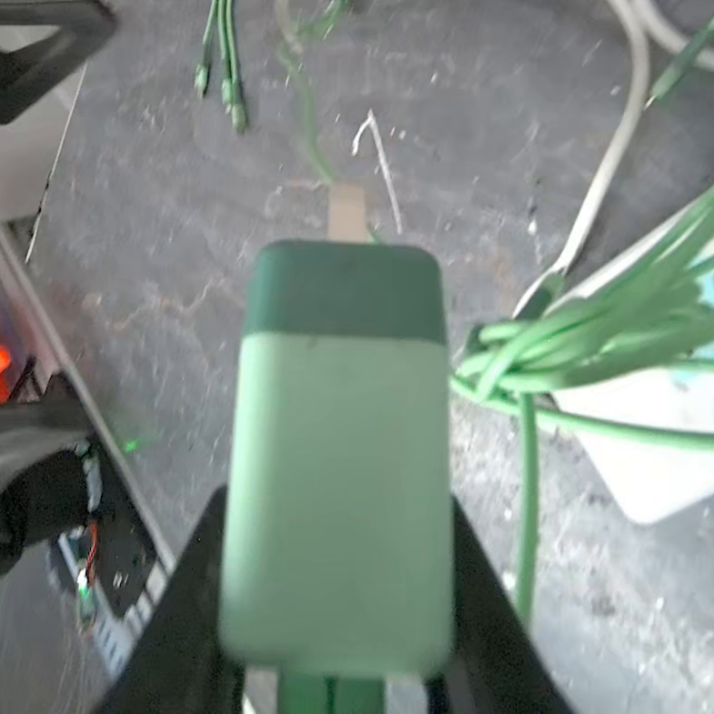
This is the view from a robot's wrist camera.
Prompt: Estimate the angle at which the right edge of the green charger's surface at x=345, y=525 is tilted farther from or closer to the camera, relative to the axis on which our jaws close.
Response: 3 degrees farther from the camera

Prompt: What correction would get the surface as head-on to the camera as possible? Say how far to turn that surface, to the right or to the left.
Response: turn it 4 degrees to the left

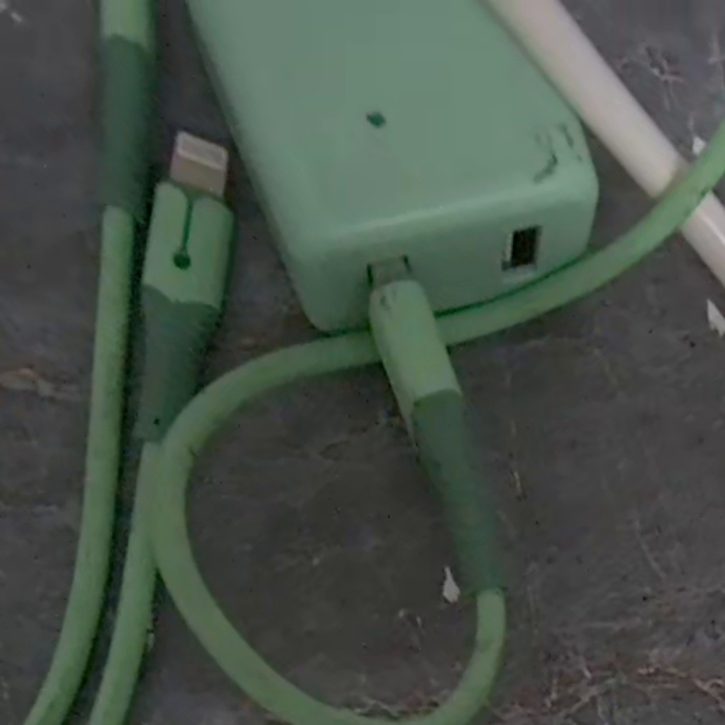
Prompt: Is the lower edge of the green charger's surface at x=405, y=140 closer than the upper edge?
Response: yes

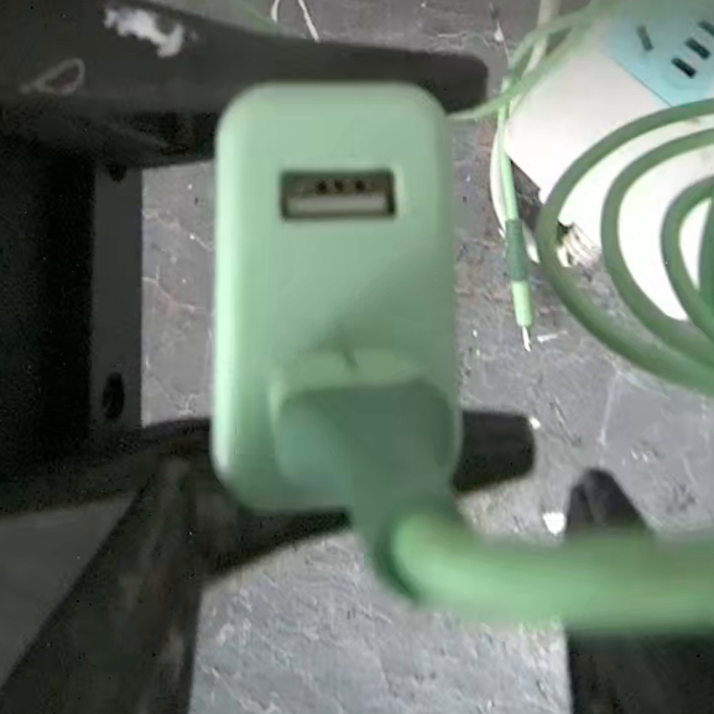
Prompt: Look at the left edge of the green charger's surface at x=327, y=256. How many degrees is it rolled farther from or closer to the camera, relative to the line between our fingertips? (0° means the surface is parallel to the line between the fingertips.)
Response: 4 degrees closer to the camera

